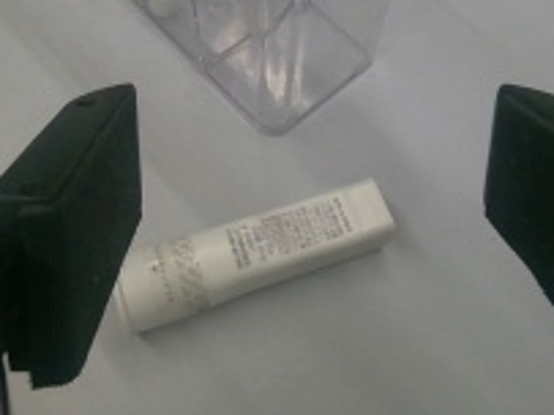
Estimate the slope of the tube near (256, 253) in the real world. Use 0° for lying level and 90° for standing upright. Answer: 2°
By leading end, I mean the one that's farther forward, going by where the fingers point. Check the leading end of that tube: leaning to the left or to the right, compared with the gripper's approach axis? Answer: To the right
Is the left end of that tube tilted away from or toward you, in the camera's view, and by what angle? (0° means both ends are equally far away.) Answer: Toward me by 9°
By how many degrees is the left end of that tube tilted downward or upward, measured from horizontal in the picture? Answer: Downward by 19°
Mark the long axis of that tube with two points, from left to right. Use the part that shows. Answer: (118, 300) and (389, 207)
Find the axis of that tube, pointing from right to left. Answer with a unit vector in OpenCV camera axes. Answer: (-0.93, 0.30, -0.21)
